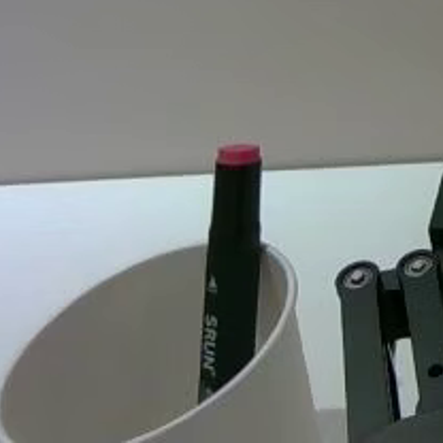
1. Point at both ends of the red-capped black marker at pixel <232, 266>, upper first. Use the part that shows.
<239, 145> and <223, 398>
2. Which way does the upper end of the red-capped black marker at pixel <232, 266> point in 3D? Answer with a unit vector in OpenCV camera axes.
[0.00, -0.97, -0.24]
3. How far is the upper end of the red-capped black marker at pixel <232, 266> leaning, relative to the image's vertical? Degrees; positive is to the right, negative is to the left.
4
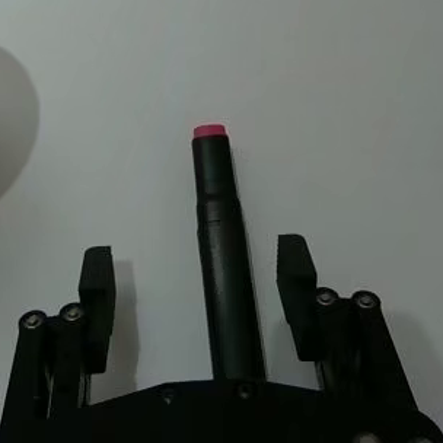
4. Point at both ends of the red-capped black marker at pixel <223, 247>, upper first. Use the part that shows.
<208, 125> and <239, 382>
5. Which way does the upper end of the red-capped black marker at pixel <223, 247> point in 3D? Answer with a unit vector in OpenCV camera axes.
[-0.11, -0.95, 0.30]
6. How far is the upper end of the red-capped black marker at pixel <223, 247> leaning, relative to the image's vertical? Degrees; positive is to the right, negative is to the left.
-7
